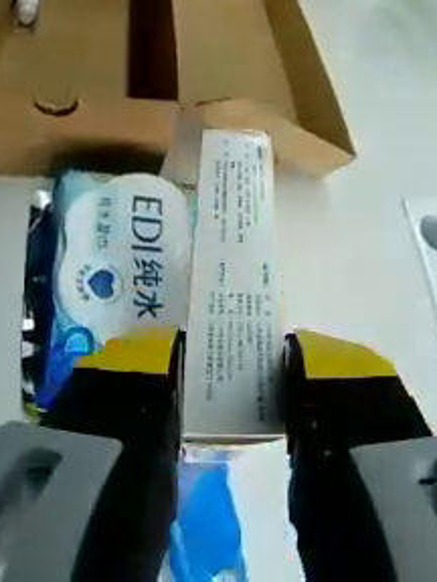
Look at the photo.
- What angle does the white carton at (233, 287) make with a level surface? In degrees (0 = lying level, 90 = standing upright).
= 9°
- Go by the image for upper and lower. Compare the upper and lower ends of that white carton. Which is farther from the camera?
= upper
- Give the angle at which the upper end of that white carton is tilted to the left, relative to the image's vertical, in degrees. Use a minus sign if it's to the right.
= -2
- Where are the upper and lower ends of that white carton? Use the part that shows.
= (239, 131) and (228, 441)
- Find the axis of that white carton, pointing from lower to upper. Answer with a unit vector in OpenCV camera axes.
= (0.05, -0.89, 0.46)
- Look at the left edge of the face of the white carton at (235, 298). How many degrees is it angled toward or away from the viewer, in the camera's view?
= 8° toward
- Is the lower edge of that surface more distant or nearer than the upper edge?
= nearer
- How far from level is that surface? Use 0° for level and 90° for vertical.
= 14°
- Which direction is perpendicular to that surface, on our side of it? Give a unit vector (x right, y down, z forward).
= (0.09, -0.45, -0.89)
